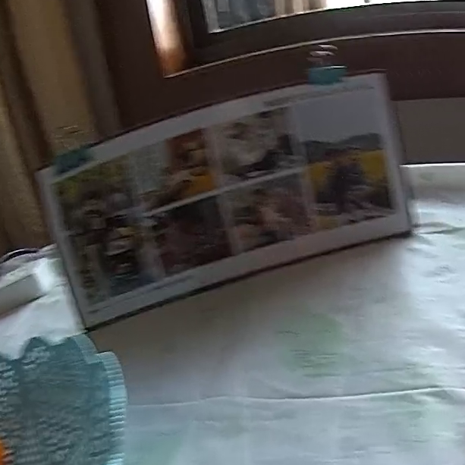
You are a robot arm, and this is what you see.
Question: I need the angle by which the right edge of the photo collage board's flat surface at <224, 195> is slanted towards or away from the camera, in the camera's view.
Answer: Towards by 2°.

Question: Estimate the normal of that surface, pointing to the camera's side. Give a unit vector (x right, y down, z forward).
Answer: (-0.02, 0.06, -1.00)

